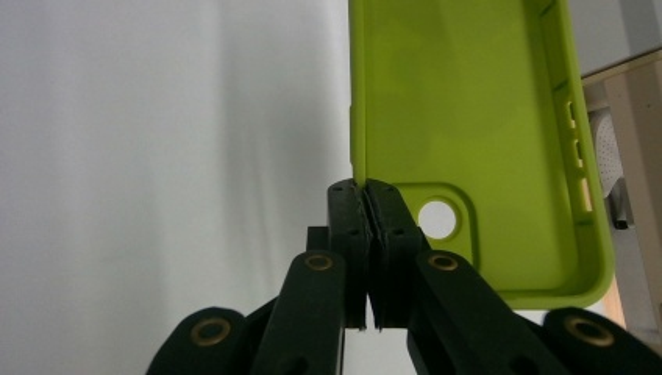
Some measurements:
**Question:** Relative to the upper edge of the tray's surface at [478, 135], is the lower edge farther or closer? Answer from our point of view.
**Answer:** Closer

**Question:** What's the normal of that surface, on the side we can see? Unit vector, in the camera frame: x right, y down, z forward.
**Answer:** [-0.03, -0.17, -0.99]

